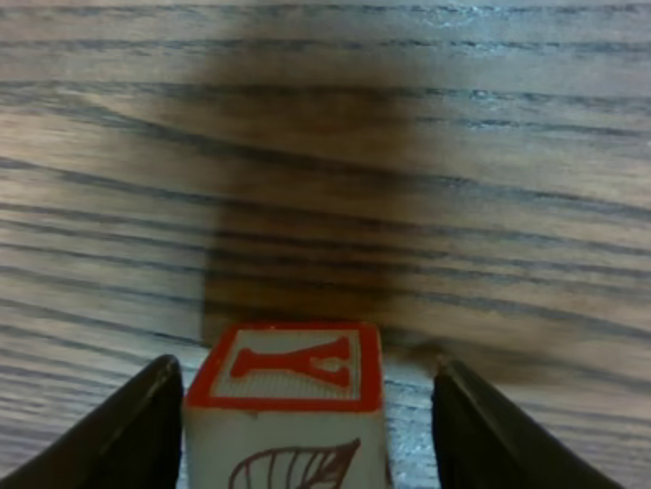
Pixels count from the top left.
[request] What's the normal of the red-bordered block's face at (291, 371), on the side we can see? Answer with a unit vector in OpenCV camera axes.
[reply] (-0.02, -0.95, -0.31)
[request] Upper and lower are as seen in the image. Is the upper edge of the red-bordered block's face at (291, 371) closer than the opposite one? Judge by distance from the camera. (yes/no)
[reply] No
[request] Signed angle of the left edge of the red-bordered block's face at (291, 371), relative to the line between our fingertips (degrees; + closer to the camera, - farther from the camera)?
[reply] -2
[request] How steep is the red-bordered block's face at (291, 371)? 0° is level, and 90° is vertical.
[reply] 88°
